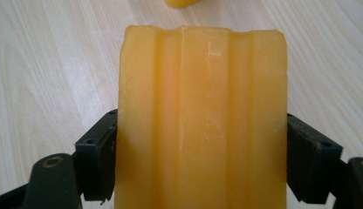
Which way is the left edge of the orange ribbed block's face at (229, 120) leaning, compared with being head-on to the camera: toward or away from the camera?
toward the camera
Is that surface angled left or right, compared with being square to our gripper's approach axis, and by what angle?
4° right
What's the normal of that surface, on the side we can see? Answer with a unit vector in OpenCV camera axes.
[0.08, -0.03, -1.00]
